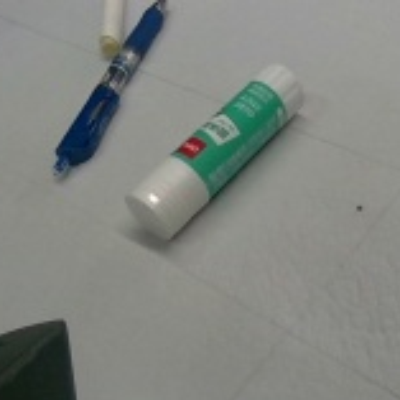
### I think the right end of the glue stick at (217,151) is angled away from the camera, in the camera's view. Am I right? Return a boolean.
true

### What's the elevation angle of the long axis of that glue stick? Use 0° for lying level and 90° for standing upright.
1 deg

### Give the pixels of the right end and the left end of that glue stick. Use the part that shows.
(294,77) and (142,224)

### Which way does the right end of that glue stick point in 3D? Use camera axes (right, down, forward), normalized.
[0.66, -0.66, 0.35]

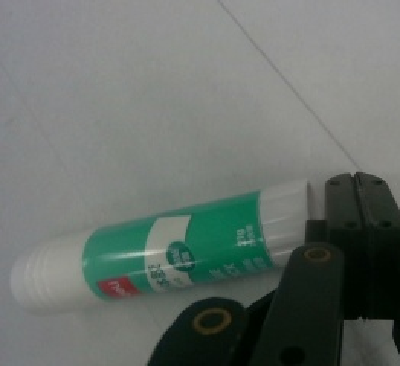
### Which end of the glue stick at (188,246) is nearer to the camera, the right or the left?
the right end

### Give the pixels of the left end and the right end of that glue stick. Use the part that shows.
(12,292) and (314,214)

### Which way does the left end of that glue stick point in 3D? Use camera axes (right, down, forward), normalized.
[-0.87, 0.26, 0.41]

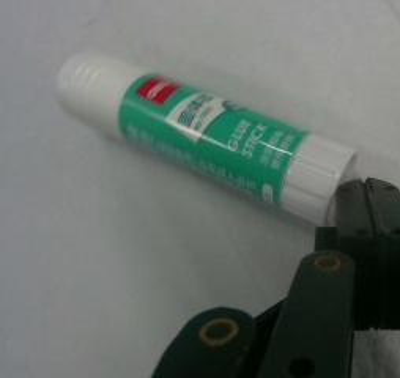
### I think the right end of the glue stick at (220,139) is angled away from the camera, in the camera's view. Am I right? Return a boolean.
false

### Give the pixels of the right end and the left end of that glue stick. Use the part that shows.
(342,191) and (60,71)

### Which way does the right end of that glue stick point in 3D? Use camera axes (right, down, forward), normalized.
[0.78, 0.39, -0.48]

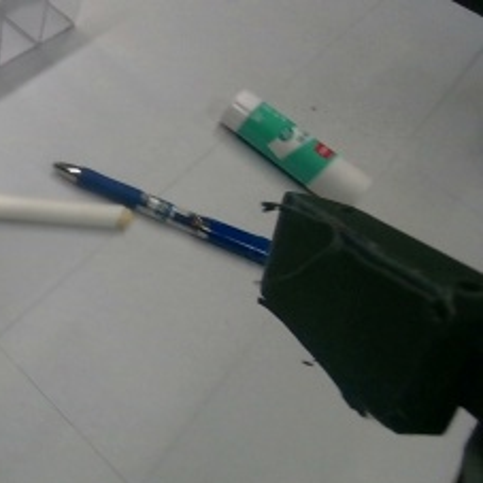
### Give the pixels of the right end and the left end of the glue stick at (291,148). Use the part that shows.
(357,198) and (230,102)

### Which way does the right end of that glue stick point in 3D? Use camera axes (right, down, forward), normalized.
[0.74, 0.68, 0.04]

